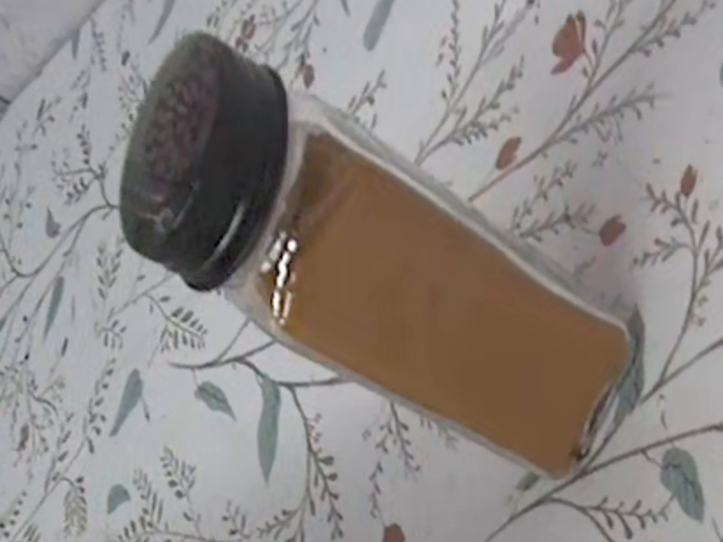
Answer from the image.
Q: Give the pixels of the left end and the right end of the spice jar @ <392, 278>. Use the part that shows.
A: <136, 112> and <605, 415>
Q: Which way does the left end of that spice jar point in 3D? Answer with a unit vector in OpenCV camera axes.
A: x=-0.81, y=-0.43, z=-0.39
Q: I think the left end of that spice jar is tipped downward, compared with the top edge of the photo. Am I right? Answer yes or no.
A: no
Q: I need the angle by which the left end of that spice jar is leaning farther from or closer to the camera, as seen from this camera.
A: 25° closer
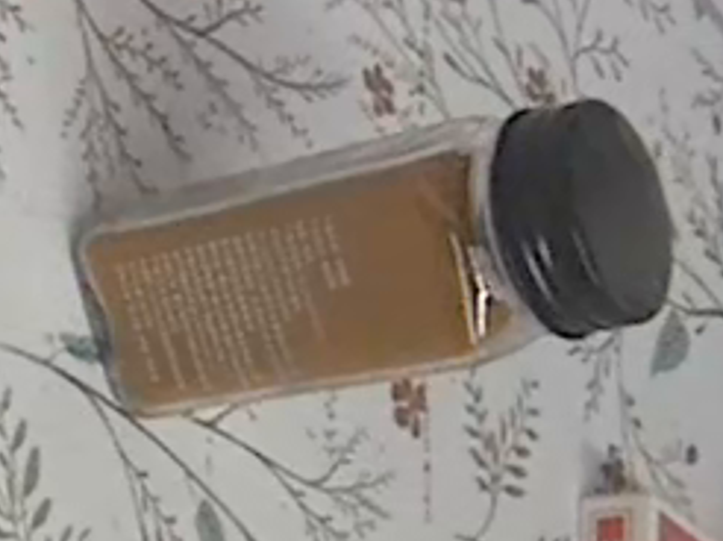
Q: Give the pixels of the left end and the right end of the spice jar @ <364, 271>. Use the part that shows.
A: <95, 331> and <667, 203>
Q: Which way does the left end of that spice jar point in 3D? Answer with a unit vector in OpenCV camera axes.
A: x=-0.89, y=0.21, z=0.40
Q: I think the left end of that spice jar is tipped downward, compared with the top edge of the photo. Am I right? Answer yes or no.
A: yes
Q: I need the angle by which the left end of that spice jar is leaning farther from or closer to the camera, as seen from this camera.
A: 24° farther
